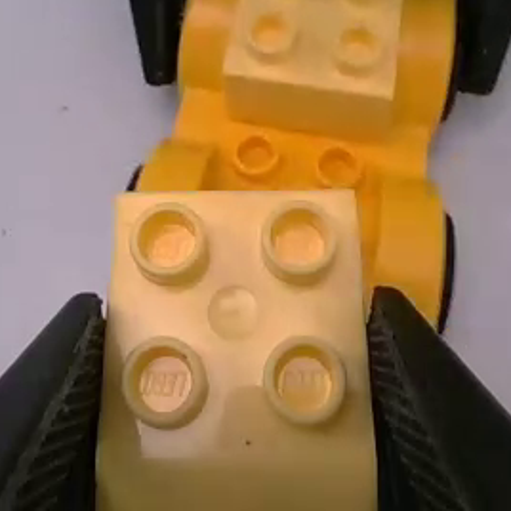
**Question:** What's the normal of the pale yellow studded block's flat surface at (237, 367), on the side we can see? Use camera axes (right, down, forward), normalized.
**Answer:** [-0.04, -0.26, -0.96]

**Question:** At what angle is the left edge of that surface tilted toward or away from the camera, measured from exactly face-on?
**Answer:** 4° away from the camera

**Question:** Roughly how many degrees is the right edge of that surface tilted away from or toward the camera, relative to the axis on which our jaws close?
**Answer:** 3° toward the camera

